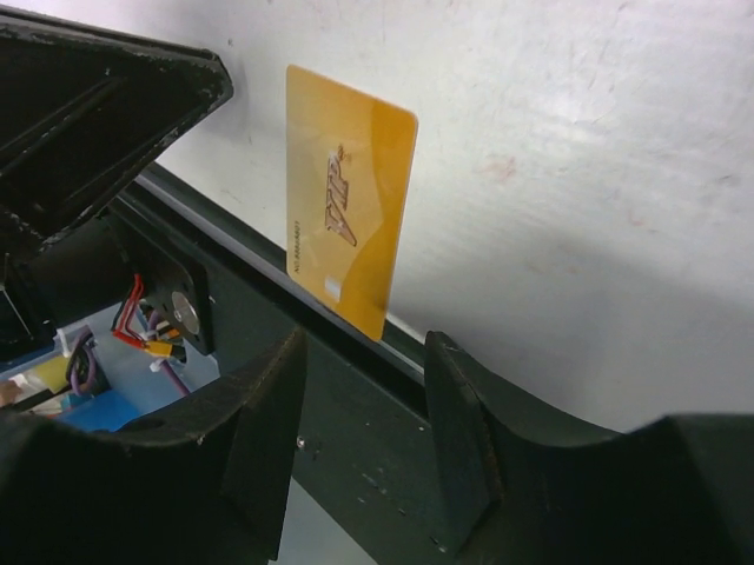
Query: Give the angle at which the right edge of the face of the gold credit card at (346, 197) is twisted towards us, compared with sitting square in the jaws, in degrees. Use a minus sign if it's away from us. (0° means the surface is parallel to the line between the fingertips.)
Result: 42
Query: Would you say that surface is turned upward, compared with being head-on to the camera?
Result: nope
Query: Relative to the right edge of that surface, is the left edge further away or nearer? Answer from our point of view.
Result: further away
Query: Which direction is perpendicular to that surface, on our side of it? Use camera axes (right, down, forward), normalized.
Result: [-0.67, 0.40, -0.63]
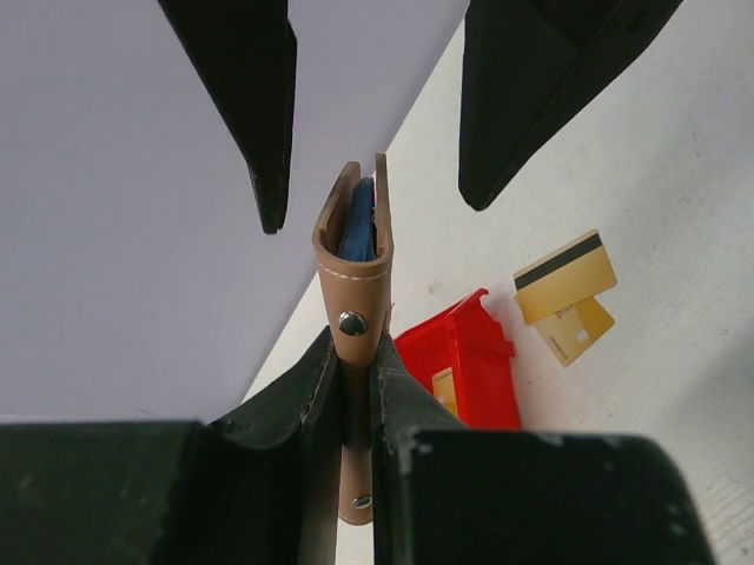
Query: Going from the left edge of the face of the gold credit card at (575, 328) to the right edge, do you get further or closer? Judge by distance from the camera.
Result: closer
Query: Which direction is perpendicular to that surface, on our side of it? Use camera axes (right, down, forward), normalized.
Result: [-0.79, -0.26, -0.55]
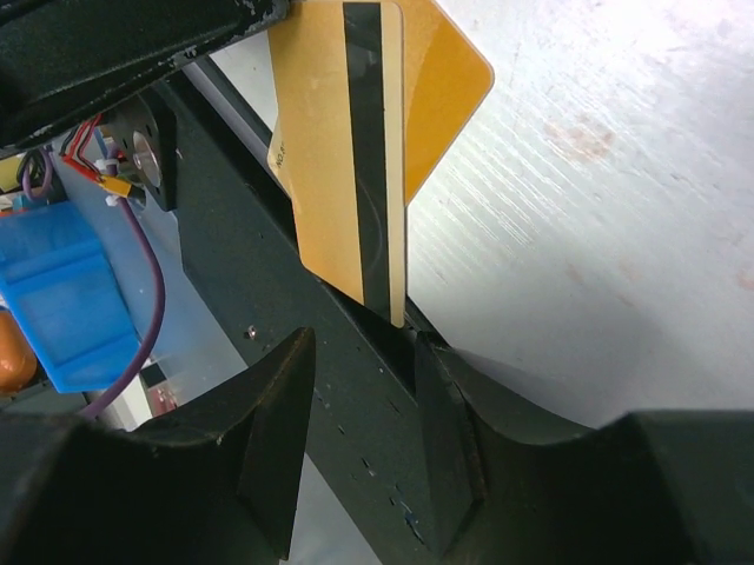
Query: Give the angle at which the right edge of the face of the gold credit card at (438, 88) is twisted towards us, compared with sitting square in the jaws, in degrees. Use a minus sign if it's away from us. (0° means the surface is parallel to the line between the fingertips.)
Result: 48
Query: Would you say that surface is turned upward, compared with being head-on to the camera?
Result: nope
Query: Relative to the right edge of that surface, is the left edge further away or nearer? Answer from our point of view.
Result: further away
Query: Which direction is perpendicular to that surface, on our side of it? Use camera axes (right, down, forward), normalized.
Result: [-0.74, 0.40, -0.54]
